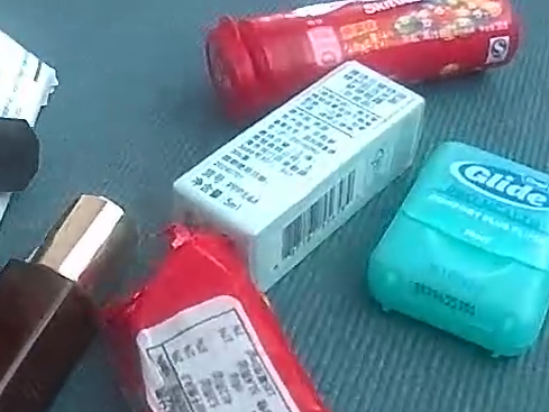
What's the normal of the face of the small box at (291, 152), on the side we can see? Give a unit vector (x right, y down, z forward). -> x=-0.01, y=-0.69, z=-0.72
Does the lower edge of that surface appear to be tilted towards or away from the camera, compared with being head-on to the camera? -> Towards.
